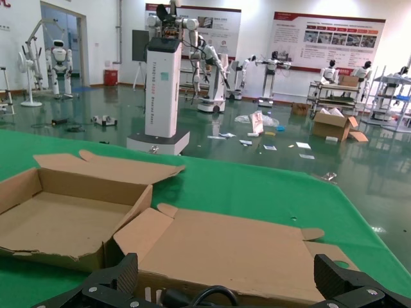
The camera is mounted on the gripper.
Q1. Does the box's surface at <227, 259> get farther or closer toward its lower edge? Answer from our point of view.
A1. closer

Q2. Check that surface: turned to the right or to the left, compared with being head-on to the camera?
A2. right

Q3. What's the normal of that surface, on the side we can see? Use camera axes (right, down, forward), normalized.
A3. [0.14, -0.98, -0.12]

